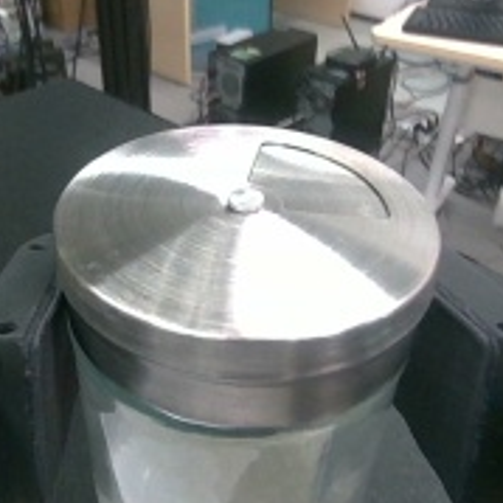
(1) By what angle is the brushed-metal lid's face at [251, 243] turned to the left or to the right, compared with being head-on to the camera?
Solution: right by 5°
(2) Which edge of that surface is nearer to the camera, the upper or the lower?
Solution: lower
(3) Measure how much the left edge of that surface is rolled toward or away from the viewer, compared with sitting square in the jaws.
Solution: away by 2°
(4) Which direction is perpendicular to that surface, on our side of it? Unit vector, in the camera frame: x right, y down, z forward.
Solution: (0.05, -0.78, -0.62)
